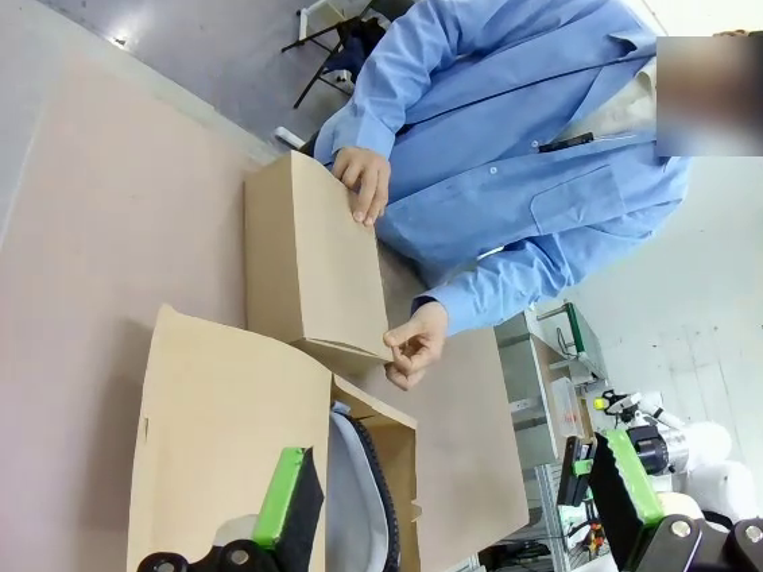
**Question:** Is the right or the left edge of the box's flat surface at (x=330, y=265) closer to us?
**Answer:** The left edge.

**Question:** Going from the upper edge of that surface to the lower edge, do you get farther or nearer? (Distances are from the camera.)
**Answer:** Nearer.

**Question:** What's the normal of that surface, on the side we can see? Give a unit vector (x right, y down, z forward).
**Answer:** (0.81, -0.32, -0.49)

